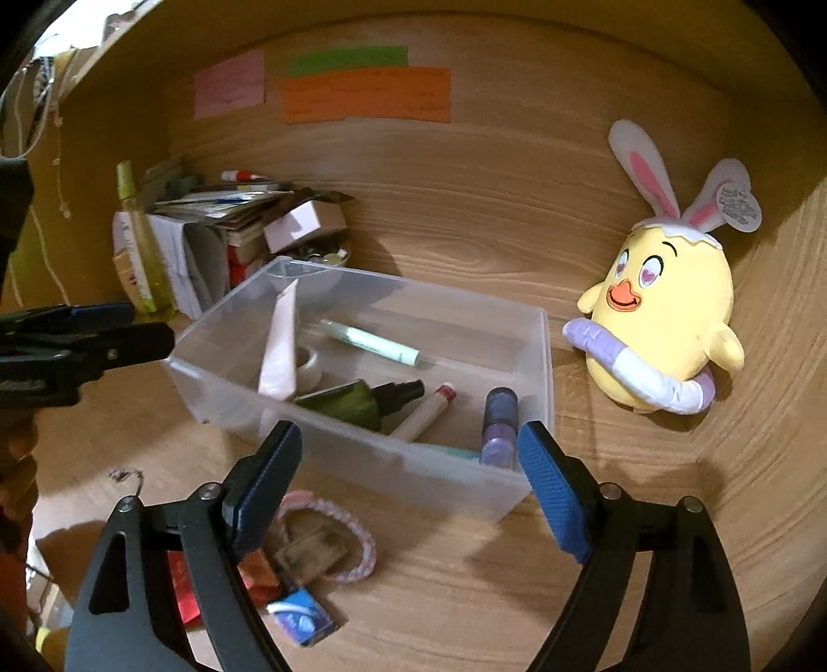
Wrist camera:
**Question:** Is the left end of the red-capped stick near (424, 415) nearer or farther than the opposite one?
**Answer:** Nearer.

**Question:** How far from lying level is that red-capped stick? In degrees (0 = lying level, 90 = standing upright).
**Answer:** 3 degrees.

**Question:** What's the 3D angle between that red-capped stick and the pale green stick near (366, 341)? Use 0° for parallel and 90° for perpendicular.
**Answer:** 75 degrees.

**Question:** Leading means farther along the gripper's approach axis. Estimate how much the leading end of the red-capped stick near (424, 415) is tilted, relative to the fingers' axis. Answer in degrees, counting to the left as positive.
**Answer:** -44

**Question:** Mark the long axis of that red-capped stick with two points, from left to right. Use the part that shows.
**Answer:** (395, 443) and (452, 387)

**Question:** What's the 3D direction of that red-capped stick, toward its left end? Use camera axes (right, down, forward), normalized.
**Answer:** [-0.64, 0.49, -0.59]

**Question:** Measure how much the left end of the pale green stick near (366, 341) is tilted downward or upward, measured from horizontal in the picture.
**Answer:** Up by 21 degrees.

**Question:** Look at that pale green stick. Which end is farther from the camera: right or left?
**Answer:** Left.

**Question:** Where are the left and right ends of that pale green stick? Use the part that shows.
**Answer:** (314, 321) and (418, 361)

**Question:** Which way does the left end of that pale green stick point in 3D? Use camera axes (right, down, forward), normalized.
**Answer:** [-0.90, -0.31, 0.30]

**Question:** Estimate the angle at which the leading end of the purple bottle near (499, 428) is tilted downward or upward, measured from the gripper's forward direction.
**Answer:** Up by 22 degrees.

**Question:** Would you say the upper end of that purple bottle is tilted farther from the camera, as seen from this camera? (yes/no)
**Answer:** Yes.

